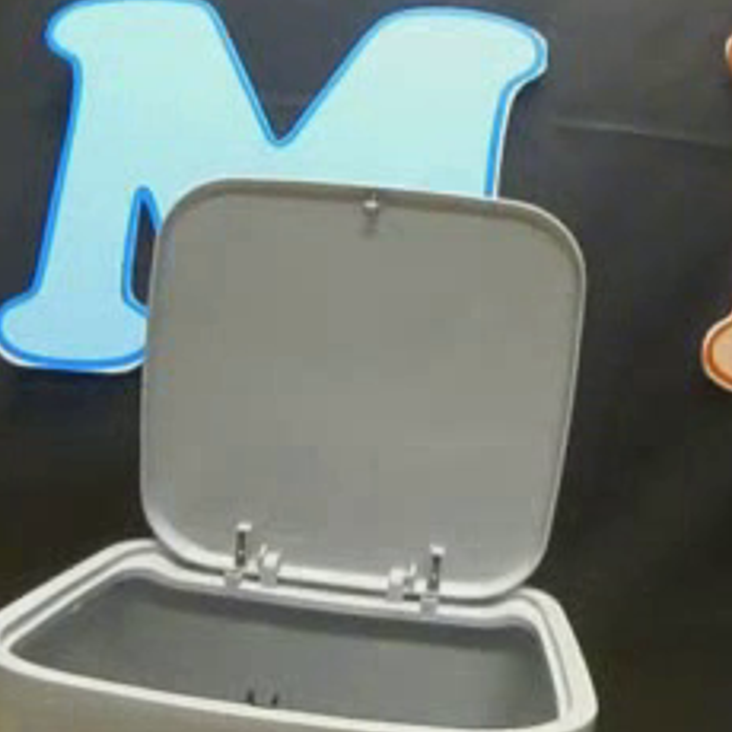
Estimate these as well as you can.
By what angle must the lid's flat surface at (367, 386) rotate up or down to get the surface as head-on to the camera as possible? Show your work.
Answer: Normal (right, down, forward): (-0.16, 0.18, -0.97)
Result: Turn it 12 deg up.
